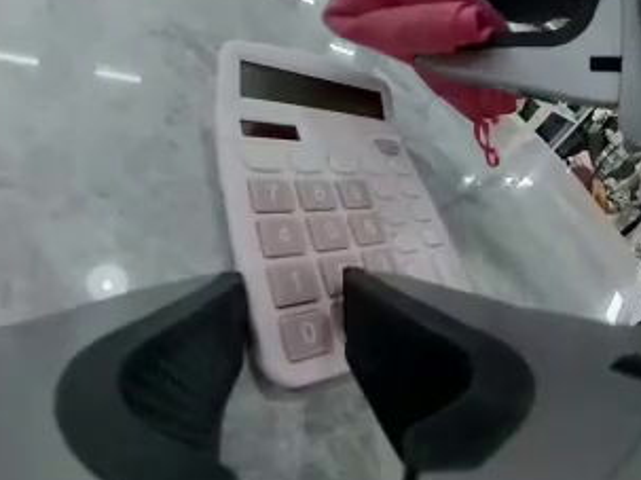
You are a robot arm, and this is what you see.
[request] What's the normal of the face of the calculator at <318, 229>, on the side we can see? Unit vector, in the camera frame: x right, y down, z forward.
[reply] [0.52, -0.35, -0.78]
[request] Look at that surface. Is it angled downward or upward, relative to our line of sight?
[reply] Up
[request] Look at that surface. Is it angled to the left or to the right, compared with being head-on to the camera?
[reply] Right
